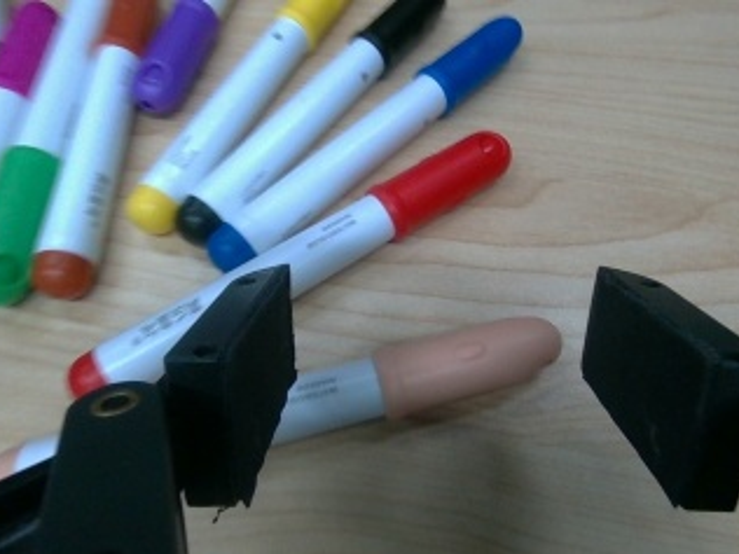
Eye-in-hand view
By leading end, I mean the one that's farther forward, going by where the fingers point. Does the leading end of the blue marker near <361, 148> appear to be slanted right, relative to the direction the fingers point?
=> yes
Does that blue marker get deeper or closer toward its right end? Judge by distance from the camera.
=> deeper
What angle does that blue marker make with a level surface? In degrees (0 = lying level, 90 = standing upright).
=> 1 degree
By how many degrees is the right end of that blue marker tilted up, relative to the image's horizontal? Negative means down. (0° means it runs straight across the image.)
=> 38
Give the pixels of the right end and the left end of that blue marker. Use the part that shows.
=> <520, 26> and <214, 262>
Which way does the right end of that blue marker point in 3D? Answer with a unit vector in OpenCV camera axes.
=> x=0.71, y=-0.64, z=0.30
